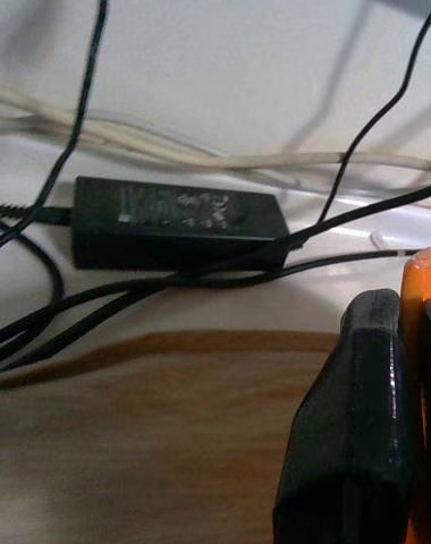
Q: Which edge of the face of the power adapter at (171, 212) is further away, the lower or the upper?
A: The upper edge
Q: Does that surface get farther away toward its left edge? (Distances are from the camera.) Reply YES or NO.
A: NO
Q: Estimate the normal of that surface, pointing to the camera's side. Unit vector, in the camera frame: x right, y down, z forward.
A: (0.17, -0.68, -0.71)
